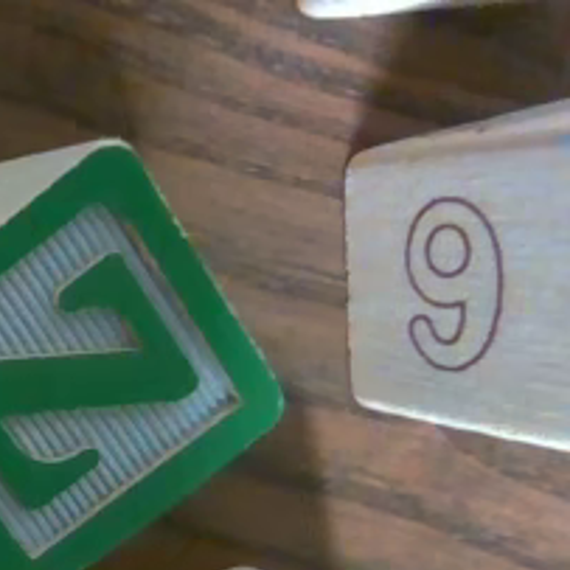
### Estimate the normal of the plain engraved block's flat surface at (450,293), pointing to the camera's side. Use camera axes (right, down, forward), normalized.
(-0.80, 0.16, -0.58)

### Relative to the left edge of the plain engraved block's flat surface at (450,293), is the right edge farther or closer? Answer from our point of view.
Closer

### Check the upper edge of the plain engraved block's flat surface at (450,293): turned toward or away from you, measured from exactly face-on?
Toward

